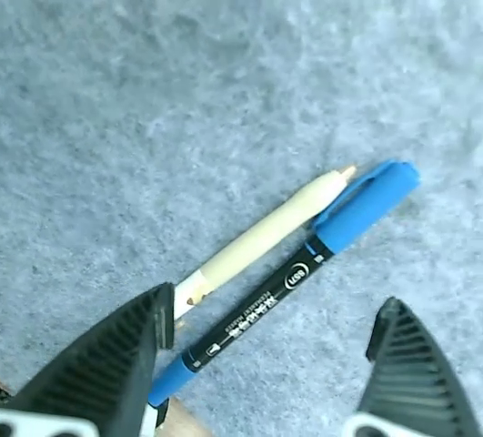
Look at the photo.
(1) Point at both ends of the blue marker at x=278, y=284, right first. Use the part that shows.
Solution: x=410, y=164 and x=149, y=403
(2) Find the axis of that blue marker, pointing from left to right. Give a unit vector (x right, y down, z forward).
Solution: (0.70, -0.70, -0.16)
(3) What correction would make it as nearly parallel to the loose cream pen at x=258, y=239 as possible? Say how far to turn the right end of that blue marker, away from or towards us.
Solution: turn it away from us by 3 deg
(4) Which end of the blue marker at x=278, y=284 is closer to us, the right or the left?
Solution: the right end
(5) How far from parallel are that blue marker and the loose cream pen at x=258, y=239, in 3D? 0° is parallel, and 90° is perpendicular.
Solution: 6 deg
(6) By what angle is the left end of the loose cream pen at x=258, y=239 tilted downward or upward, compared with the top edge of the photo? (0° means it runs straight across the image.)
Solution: downward by 38 deg
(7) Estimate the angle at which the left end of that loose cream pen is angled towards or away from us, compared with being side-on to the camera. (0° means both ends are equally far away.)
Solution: away from us by 7 deg
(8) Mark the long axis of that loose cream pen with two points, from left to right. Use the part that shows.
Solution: x=168, y=310 and x=354, y=165
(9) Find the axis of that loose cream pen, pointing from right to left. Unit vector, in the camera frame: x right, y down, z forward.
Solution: (-0.77, 0.62, 0.12)
